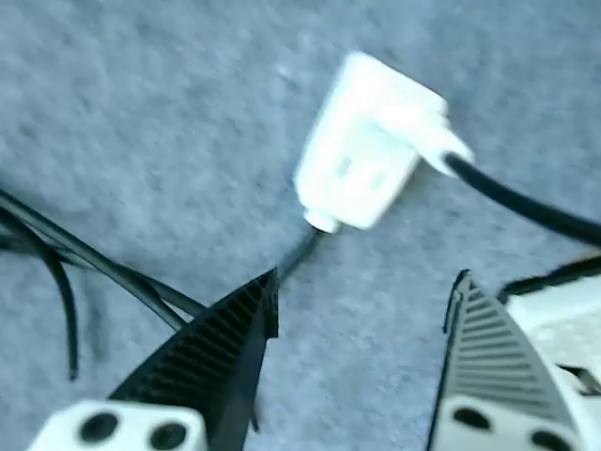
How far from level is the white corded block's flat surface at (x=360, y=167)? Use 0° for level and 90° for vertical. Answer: 3°.
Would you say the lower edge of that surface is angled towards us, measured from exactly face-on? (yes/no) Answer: No.
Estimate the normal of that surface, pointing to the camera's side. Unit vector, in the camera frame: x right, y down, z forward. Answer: x=0.06, y=0.52, z=-0.85
